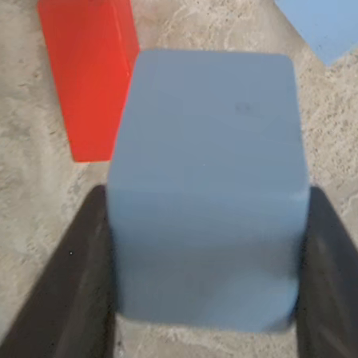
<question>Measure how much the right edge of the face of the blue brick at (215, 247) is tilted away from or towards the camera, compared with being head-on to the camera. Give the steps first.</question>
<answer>Normal (right, down, forward): (-0.15, 0.70, -0.69)
Result: Towards by 9 degrees.</answer>
